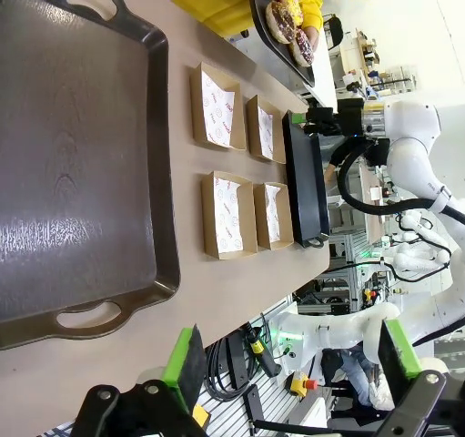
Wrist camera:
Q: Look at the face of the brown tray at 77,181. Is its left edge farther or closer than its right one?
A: Closer
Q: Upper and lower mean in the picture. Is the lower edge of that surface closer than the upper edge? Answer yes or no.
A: Yes
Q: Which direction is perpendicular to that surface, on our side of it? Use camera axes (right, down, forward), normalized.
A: x=0.84, y=-0.11, z=-0.53
